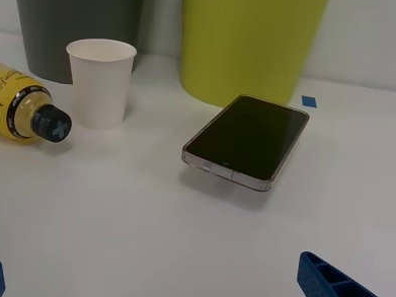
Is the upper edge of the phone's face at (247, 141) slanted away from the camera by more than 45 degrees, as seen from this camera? yes
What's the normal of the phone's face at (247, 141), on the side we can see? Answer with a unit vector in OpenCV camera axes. [0.15, -0.85, -0.50]
